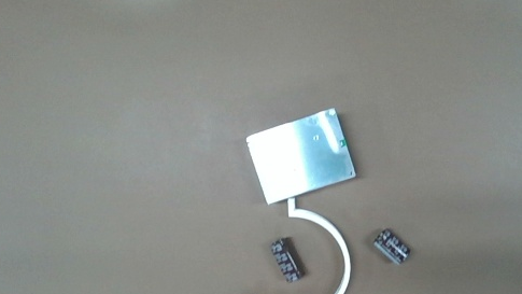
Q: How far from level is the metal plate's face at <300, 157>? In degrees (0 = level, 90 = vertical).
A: 1 degree
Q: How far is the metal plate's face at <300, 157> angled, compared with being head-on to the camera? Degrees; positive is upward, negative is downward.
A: 1
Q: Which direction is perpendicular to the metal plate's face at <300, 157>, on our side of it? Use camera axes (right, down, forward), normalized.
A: x=-0.18, y=-0.04, z=-0.98
